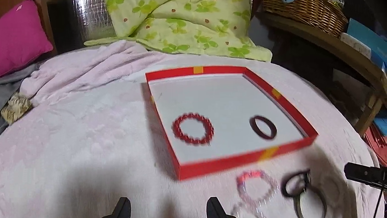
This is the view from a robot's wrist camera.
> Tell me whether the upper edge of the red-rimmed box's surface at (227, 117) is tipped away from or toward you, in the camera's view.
away
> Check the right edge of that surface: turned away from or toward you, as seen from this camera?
away
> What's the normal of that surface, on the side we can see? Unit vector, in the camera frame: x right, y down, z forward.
(0.08, -0.82, -0.57)
